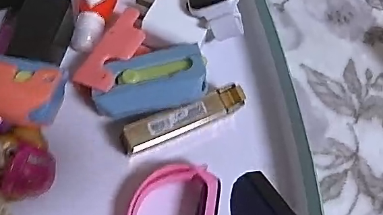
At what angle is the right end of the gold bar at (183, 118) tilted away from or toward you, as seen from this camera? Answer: Away by 21°.
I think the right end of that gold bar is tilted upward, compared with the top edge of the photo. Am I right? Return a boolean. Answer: True
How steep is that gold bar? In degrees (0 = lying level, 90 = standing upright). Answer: 1°.
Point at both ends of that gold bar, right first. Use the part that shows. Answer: (244, 93) and (121, 142)
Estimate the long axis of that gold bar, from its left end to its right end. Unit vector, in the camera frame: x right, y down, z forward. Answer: x=0.86, y=-0.34, z=0.38
